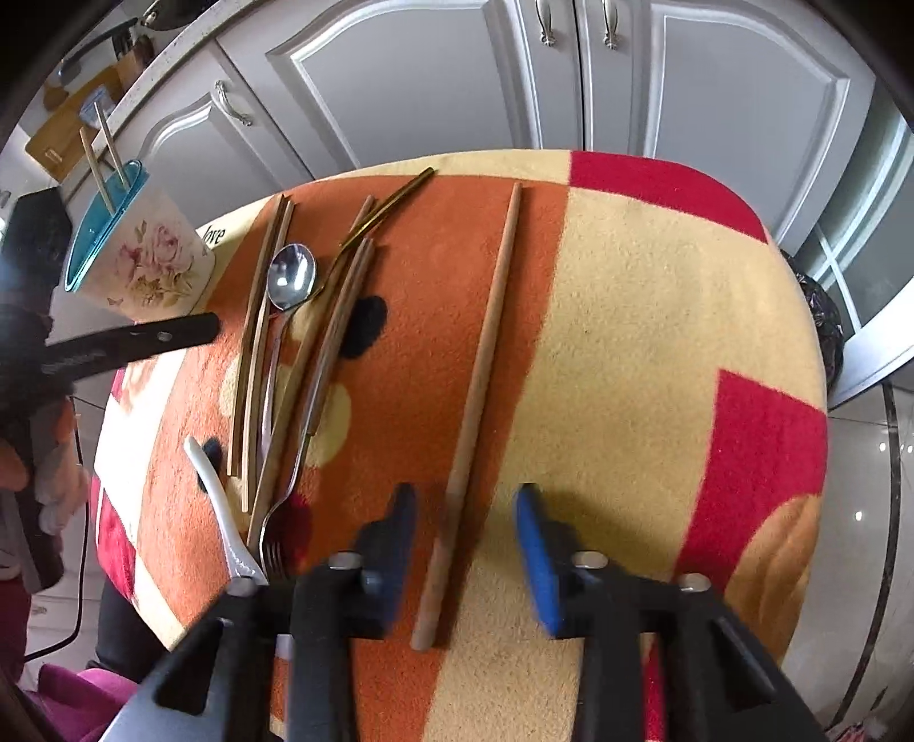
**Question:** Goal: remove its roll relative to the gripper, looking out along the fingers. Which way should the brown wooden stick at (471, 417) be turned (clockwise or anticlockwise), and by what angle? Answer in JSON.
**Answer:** {"turn": "anticlockwise", "degrees": 13}

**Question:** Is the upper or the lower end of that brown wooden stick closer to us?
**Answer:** the lower end

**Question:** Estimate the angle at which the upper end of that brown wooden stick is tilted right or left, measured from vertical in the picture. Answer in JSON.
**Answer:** {"direction": "right", "degrees": 12}

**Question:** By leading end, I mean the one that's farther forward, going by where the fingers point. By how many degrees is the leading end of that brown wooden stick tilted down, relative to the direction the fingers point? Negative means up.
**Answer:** -61

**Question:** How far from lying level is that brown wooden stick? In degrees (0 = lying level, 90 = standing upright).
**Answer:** 0°

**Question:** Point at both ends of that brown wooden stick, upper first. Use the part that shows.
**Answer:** (518, 183) and (420, 651)

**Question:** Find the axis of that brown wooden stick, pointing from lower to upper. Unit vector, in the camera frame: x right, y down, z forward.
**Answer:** x=0.21, y=-0.92, z=0.33

